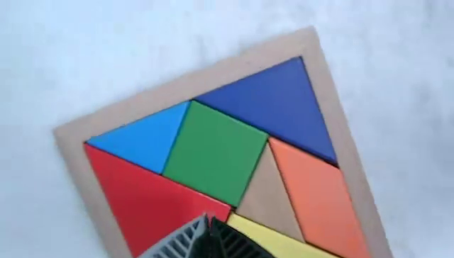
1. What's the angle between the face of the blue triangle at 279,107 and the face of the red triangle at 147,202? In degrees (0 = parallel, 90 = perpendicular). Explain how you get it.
Normal (right, down, forward): [0.03, -0.06, -1.00]
Other normal: [0.01, 0.03, -1.00]
Result: 5°
